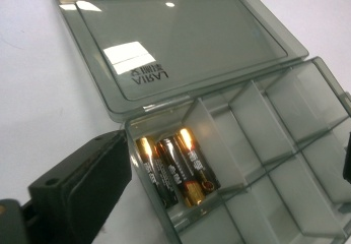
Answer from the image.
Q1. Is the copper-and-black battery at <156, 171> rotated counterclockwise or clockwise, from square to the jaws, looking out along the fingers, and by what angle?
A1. Counterclockwise by 29 degrees

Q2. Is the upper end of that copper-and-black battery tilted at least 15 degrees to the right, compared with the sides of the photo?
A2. No

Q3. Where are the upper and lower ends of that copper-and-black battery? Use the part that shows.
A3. <141, 138> and <172, 205>

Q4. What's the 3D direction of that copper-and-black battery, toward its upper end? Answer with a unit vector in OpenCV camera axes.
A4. (-0.42, -0.89, 0.17)

